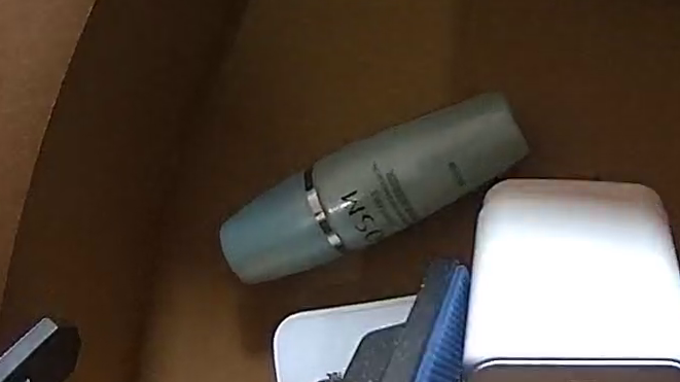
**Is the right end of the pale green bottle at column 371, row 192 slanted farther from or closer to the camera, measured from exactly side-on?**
closer to the camera

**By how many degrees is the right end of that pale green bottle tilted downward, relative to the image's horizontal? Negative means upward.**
-25

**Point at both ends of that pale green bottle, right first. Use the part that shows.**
column 518, row 122 and column 225, row 261

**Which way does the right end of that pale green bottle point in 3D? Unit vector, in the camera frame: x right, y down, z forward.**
[0.88, -0.42, -0.21]

